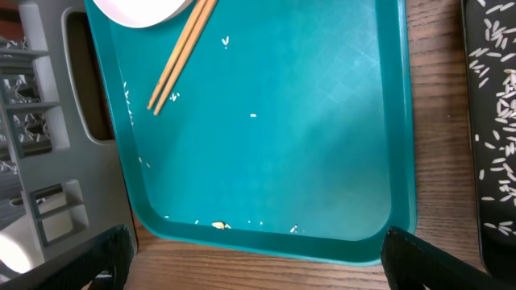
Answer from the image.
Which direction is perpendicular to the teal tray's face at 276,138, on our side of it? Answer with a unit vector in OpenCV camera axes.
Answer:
x=-0.44, y=0.20, z=-0.87
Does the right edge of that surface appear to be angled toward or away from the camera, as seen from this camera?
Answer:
toward the camera
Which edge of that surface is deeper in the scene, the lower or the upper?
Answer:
the lower edge
